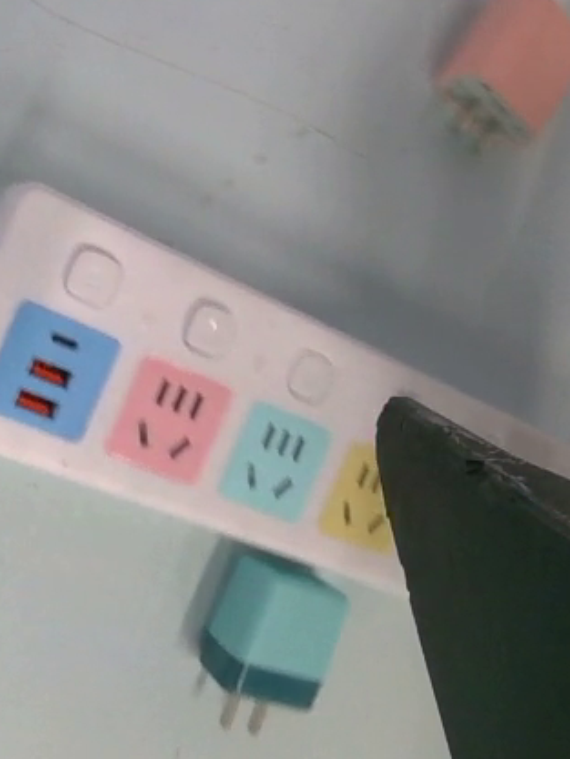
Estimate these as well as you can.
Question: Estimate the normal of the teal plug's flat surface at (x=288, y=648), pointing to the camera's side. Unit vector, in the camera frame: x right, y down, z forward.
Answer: (0.50, 0.11, -0.86)

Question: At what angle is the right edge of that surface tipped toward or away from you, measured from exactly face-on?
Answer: 32° away from me

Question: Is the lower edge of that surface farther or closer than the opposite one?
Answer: farther

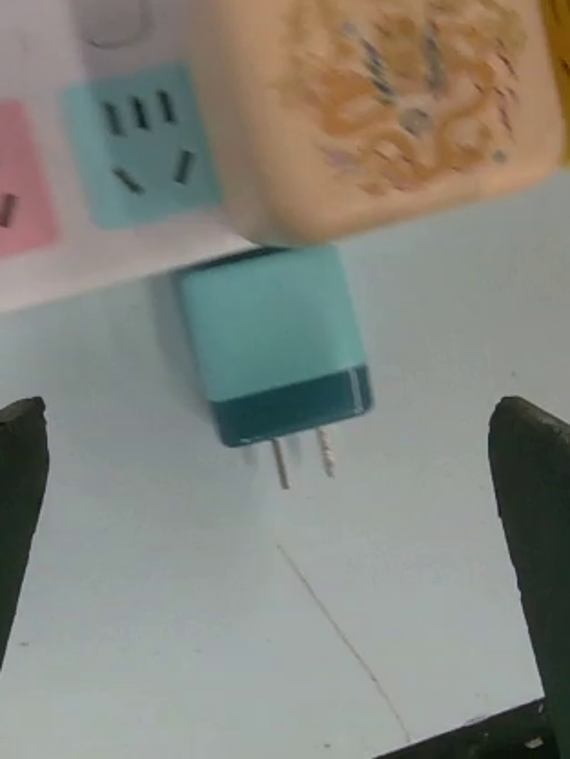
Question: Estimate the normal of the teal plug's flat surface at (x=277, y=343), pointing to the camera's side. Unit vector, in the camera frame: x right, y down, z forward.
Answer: (0.20, 0.09, -0.97)

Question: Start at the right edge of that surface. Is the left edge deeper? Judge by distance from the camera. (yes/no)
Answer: no

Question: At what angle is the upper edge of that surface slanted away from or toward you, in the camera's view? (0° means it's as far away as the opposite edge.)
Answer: 3° toward me

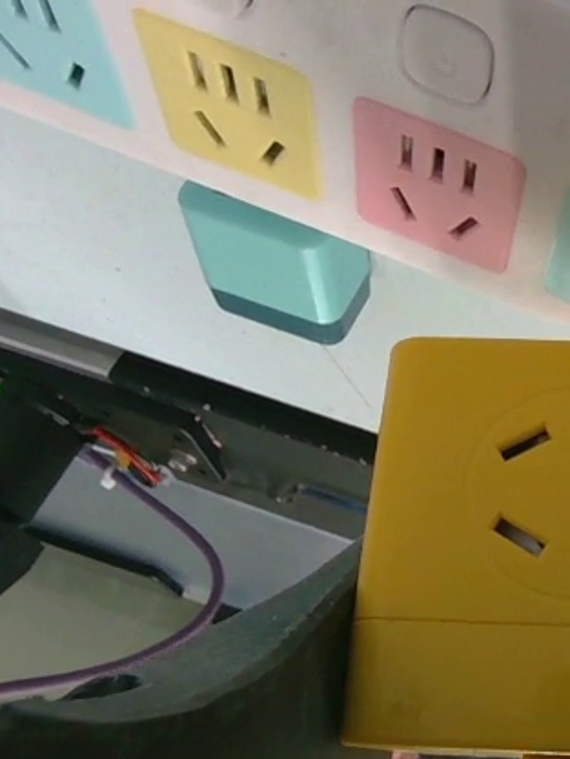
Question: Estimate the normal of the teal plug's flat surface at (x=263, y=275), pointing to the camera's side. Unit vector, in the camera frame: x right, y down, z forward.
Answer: (-0.43, 0.79, -0.43)

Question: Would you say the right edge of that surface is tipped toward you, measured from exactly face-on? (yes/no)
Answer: yes

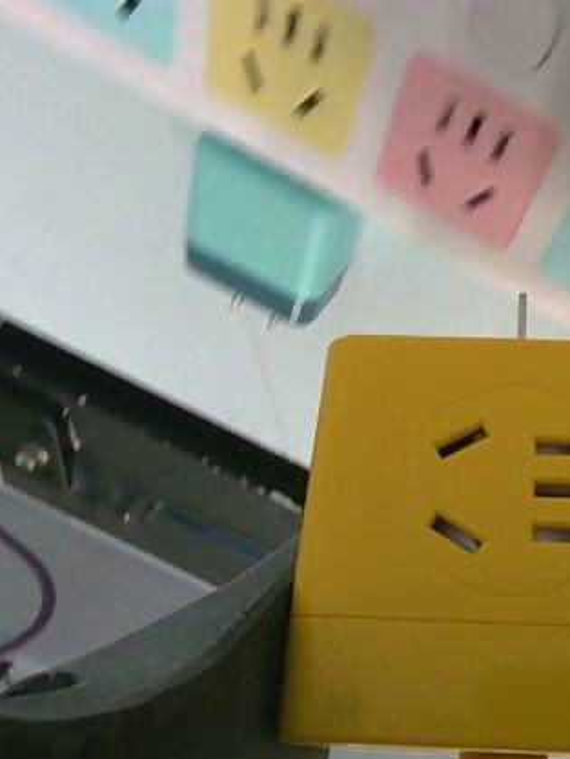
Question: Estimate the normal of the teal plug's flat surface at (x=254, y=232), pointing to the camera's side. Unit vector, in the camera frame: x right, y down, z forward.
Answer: (-0.48, 0.62, -0.62)

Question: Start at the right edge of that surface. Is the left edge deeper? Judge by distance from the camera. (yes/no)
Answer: yes

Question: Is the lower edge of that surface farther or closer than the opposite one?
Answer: farther

